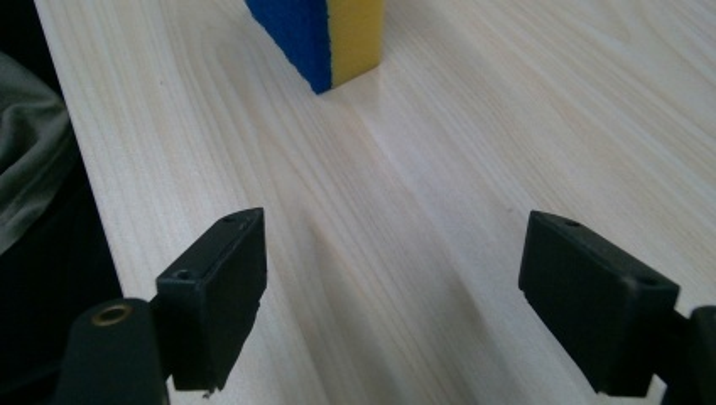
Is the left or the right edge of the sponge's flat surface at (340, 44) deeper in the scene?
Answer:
The right edge.
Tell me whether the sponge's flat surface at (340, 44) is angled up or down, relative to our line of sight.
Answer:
Down.
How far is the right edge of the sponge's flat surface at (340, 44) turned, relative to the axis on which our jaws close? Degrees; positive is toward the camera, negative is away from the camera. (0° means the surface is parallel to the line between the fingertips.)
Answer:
-33
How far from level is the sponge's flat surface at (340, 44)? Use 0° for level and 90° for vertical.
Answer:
87°.
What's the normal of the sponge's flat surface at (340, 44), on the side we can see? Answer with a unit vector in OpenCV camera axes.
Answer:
[0.54, 0.75, -0.37]
